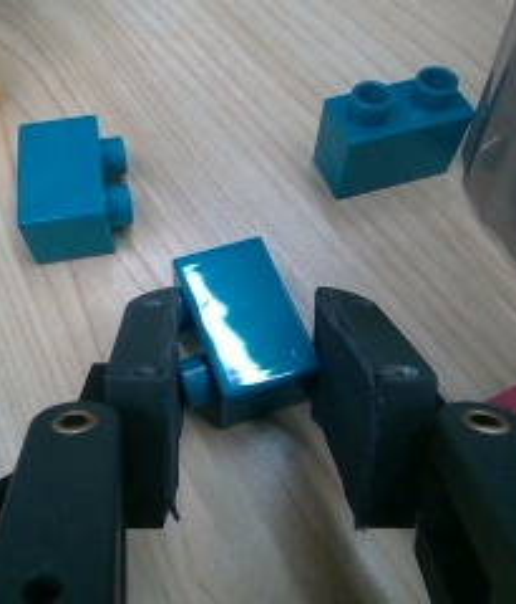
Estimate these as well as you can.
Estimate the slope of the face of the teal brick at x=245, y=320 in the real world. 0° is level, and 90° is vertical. 3 degrees.
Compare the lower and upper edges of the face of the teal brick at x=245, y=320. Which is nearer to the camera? Lower.
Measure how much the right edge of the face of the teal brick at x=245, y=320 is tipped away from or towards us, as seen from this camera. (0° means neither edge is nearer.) Away by 3 degrees.
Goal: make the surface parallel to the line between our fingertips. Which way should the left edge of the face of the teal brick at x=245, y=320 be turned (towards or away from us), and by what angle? Turn it towards us by 2 degrees.
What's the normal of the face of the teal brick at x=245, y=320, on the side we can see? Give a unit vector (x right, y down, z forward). x=0.07, y=-0.55, z=-0.83
